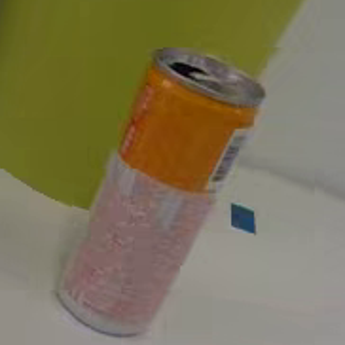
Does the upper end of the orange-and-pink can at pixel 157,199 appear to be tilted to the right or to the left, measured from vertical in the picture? Right.
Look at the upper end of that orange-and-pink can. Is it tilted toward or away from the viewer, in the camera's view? Toward.
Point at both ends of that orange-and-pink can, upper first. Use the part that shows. 221,61 and 98,329
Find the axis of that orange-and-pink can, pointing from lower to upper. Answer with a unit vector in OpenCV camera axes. (0.38, -0.84, -0.38)
